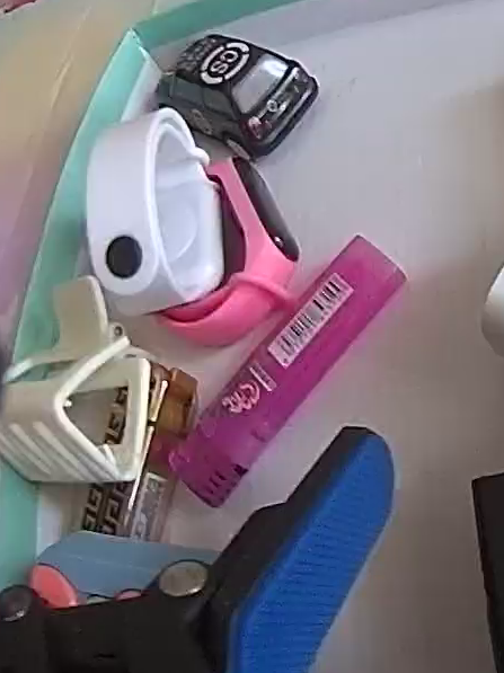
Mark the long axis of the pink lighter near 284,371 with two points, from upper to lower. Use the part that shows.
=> 386,253 and 190,491
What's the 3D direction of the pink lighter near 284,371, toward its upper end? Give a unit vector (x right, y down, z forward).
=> [0.66, -0.74, -0.11]
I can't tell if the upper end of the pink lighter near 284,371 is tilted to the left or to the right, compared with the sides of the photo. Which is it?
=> right
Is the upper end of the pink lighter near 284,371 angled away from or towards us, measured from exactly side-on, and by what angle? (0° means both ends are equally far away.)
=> towards by 7 degrees
